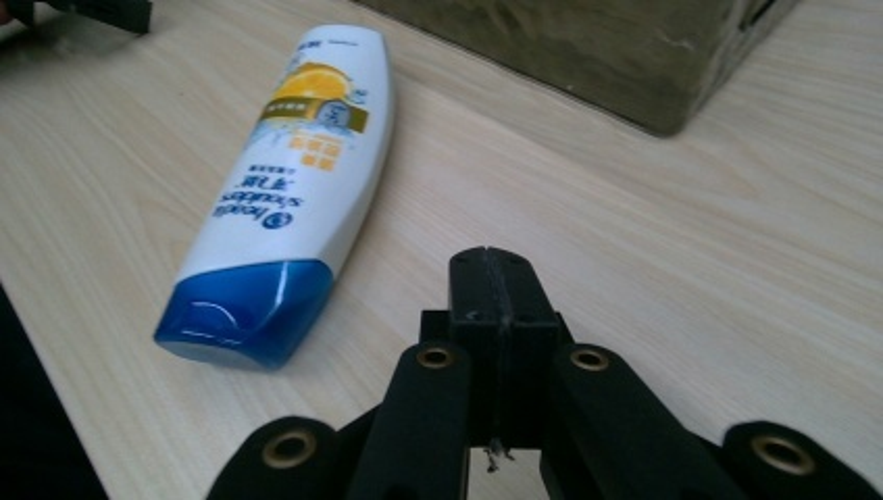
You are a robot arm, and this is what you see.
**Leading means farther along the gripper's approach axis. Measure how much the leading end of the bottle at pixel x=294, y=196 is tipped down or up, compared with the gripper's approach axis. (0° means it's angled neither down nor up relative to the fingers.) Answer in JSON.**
{"direction": "up", "degrees": 44}

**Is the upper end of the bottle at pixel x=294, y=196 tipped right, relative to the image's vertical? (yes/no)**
Yes

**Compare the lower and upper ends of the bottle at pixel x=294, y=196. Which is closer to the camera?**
Lower

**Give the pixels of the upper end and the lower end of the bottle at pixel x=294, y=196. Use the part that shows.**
x=367, y=26 and x=220, y=368

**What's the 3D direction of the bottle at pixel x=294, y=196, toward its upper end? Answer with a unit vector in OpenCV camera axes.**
(0.20, -0.86, 0.46)

